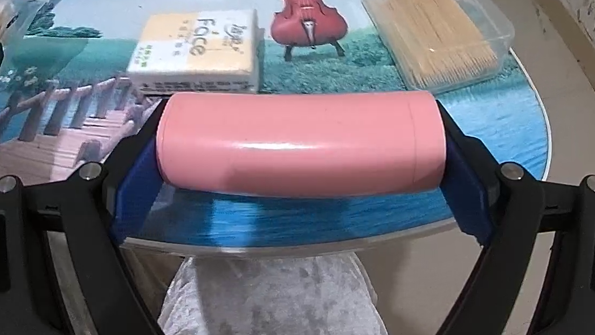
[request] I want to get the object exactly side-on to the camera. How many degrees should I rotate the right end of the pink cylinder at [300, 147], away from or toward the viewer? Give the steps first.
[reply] Ends: right [445, 139]; left [156, 138]
Axis, left to right (right, down, forward): [1.00, 0.01, -0.06]
Result: Turn it away from the viewer by 4°.
